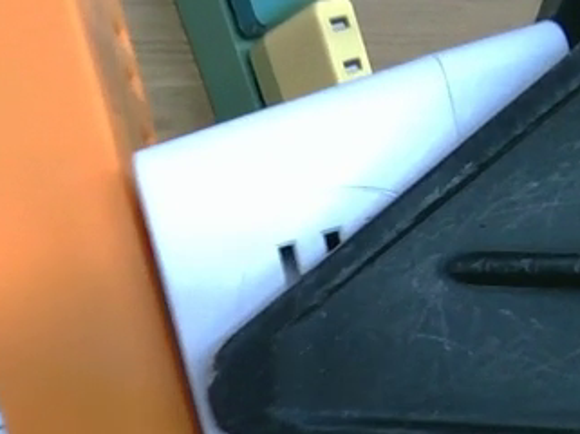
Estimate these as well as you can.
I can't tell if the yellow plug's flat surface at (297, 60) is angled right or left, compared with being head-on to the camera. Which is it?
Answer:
left
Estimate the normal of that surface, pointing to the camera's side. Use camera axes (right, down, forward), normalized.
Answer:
(-0.62, 0.24, -0.75)
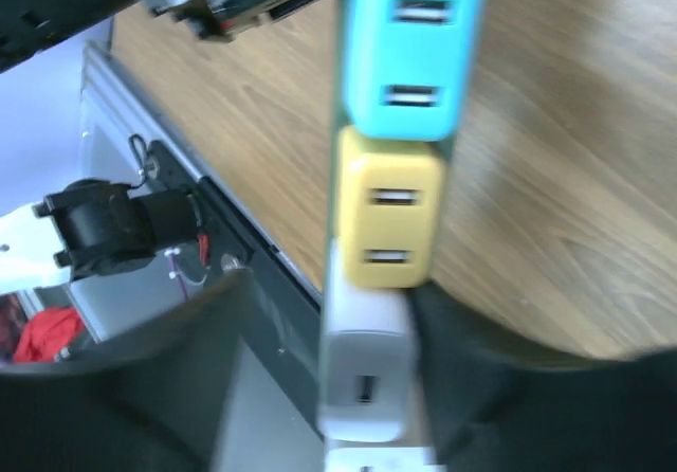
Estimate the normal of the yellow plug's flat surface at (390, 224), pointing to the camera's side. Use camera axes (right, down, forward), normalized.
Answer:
(-0.06, 0.52, -0.85)
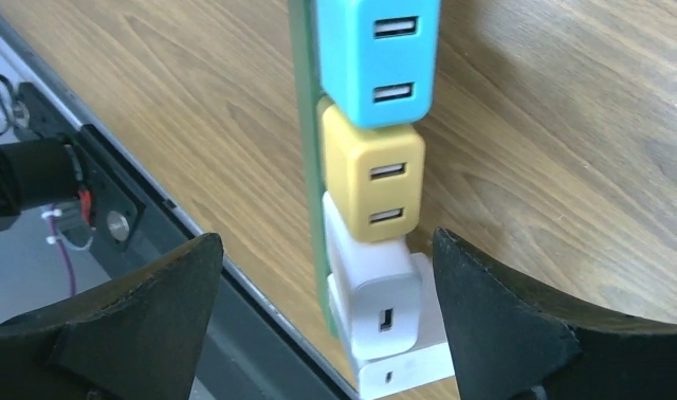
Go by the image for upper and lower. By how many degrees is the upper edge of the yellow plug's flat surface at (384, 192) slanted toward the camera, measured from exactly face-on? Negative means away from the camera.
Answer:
33
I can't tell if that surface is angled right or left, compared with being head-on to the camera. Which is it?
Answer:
right
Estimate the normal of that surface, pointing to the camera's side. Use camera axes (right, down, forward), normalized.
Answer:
(0.20, 0.53, -0.82)
